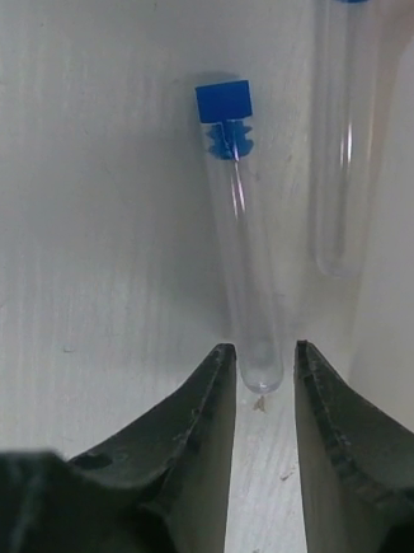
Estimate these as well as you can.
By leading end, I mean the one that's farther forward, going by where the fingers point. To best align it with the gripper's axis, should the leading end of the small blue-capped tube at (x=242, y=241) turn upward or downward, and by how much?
Turn it downward by 65 deg.
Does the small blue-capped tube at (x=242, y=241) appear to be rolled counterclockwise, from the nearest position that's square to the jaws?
Yes.
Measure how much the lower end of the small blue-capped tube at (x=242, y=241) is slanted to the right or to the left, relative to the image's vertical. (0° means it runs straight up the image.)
To the right by 9 deg.
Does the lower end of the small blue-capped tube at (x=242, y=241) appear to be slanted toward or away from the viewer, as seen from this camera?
Away from the viewer.
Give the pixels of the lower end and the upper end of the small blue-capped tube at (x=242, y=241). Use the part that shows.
(x=267, y=393) and (x=216, y=83)
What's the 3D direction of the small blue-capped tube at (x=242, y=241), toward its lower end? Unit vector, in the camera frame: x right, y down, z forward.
x=0.18, y=0.90, z=0.39
